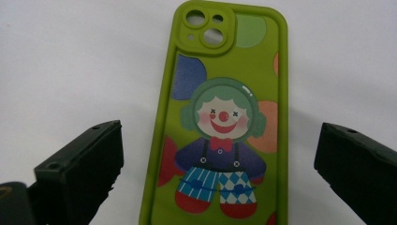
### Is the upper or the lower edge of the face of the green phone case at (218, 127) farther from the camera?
Upper

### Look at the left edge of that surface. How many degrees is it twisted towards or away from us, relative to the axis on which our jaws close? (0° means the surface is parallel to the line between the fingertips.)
2 degrees away

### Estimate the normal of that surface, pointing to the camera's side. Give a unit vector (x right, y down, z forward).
x=-0.02, y=-0.25, z=-0.97

